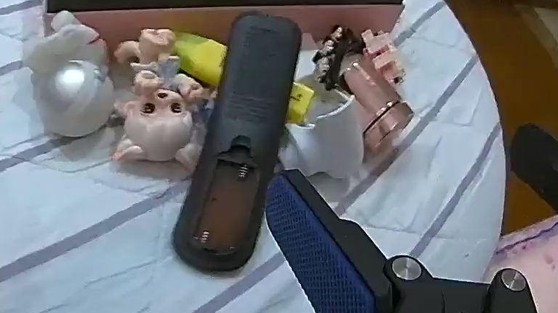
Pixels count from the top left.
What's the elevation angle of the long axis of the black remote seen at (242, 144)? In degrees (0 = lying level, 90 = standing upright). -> 18°
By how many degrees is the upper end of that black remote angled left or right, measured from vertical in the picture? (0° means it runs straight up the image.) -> right by 14°
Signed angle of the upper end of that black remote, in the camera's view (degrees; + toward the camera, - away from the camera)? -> -18
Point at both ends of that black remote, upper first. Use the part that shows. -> (268, 14) and (205, 271)
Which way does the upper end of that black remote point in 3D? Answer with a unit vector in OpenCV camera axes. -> x=0.19, y=-0.94, z=0.28
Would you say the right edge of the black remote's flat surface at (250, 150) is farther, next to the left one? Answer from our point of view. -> yes
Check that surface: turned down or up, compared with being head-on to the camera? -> up
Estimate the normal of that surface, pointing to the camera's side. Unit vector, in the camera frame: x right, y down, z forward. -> x=0.27, y=-0.22, z=-0.94
